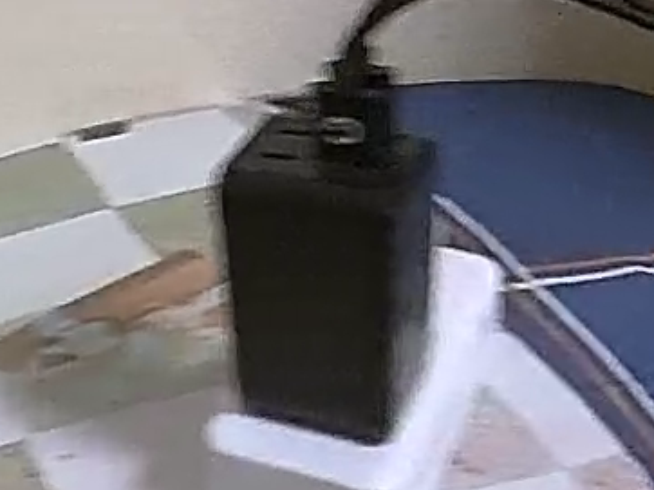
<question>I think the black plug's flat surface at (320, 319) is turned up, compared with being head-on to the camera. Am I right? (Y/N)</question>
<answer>N</answer>
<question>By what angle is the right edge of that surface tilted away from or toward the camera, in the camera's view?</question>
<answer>Toward by 19 degrees</answer>
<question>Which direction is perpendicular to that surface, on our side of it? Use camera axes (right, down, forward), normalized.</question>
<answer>x=-0.26, y=0.49, z=-0.83</answer>
